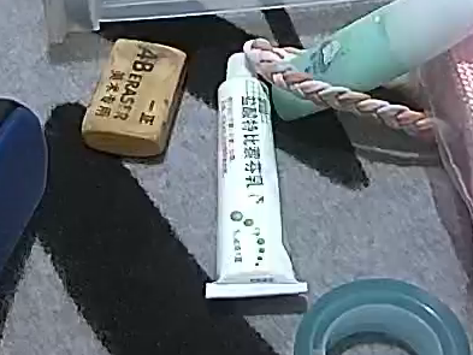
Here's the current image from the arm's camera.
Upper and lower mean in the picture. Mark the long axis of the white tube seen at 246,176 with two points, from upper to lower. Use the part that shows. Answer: 239,53 and 255,298
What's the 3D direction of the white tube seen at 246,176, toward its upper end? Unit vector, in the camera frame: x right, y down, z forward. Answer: [-0.04, -0.84, 0.54]
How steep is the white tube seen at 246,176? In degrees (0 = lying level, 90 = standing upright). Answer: 6 deg
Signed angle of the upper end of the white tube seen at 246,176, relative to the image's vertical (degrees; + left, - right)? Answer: 4
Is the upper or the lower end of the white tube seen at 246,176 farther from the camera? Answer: Upper
